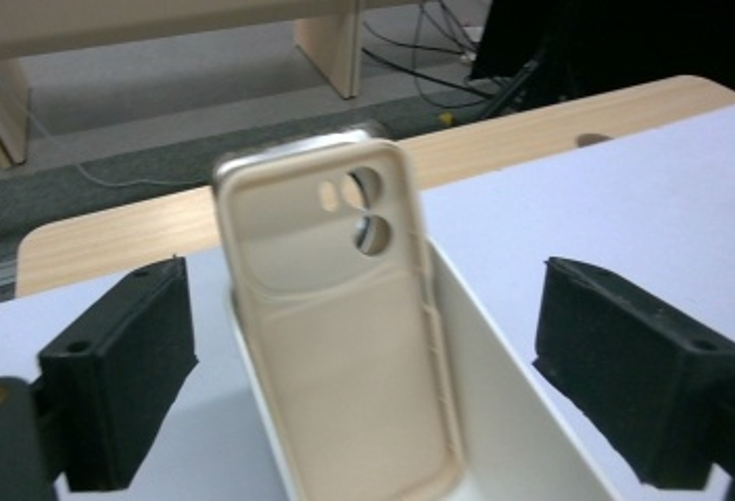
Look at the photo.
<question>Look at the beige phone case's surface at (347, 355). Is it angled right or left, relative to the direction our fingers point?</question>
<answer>Right.</answer>
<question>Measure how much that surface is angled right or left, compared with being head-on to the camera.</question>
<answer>20 degrees right.</answer>
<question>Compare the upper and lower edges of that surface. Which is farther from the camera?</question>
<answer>The lower edge.</answer>
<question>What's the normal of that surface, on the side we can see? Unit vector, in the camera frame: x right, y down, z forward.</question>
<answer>x=0.37, y=0.14, z=-0.92</answer>
